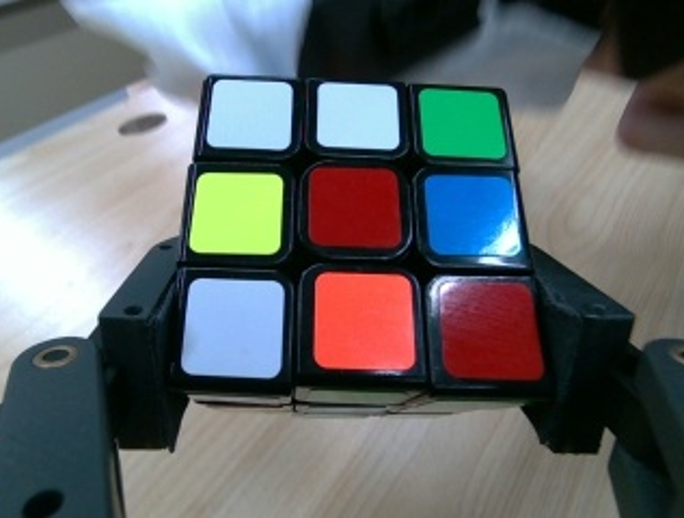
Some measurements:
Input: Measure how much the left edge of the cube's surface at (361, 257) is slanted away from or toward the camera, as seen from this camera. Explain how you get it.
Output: Normal (right, down, forward): (0.09, -0.28, -0.95)
Result: 8 deg toward
